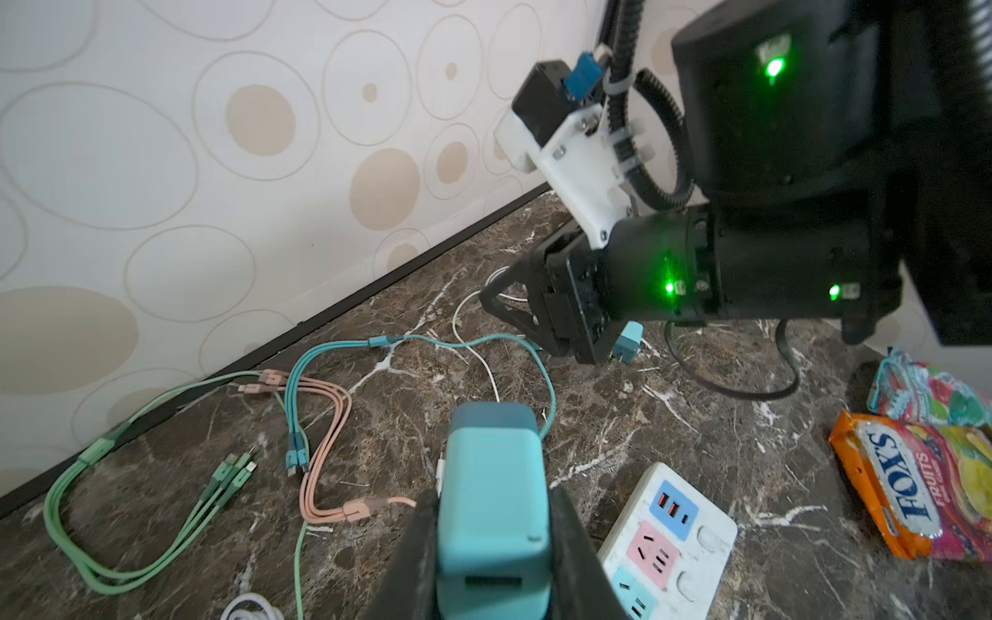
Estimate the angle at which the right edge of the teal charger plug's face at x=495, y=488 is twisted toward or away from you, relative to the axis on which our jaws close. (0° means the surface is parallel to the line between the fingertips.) toward by 3°
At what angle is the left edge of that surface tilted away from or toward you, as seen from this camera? away by 3°
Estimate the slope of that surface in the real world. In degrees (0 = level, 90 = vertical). 27°
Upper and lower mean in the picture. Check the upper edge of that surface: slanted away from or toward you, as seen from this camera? away
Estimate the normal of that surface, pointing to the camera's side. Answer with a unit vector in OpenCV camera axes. (-0.04, -0.91, -0.42)
